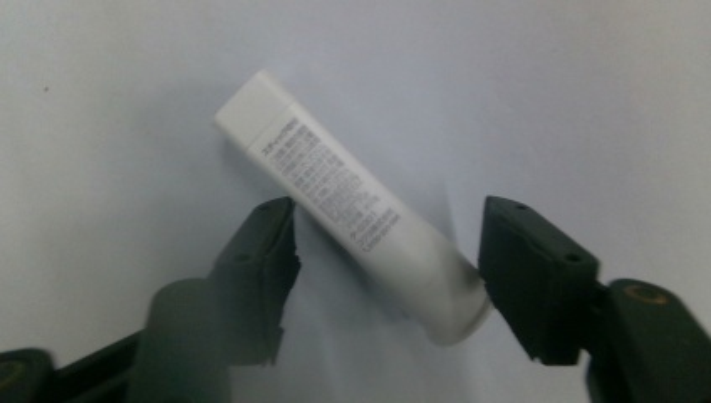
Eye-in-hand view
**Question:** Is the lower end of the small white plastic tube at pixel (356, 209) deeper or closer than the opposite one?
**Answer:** deeper

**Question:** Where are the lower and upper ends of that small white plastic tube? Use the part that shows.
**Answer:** (474, 328) and (239, 91)

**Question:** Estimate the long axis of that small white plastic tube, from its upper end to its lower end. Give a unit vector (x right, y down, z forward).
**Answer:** [0.70, 0.71, 0.12]

